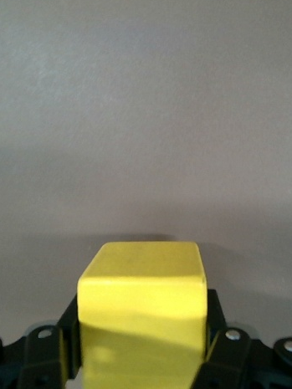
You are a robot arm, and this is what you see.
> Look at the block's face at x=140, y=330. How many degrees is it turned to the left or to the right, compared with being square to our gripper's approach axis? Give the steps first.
Normal (right, down, forward): x=-0.09, y=0.09, z=-0.99
Fingers: x=0.07, y=-0.13, z=0.99
Result: To the left by 1 degree
